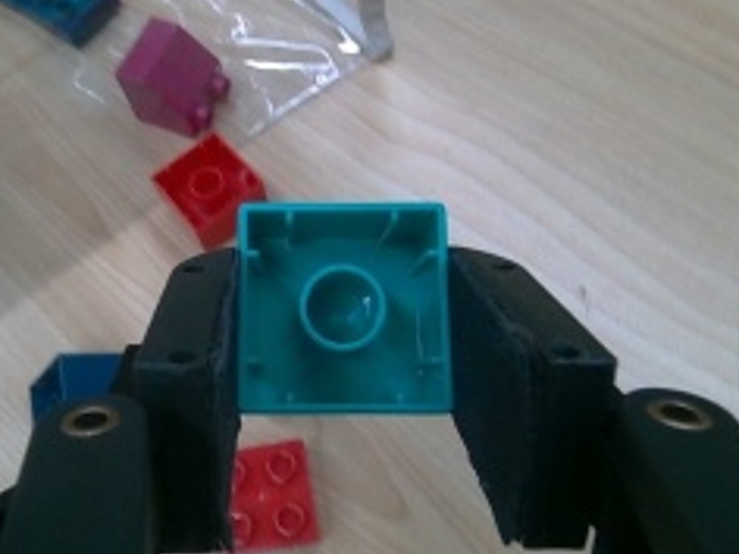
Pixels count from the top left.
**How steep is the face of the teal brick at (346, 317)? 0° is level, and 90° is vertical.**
12°

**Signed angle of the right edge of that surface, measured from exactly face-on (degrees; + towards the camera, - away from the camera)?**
-2

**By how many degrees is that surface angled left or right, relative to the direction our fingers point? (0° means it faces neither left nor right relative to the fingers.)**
4° left

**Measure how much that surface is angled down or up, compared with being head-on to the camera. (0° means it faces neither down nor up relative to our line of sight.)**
6° up

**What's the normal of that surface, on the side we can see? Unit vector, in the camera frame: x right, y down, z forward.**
x=0.07, y=-0.17, z=-0.98

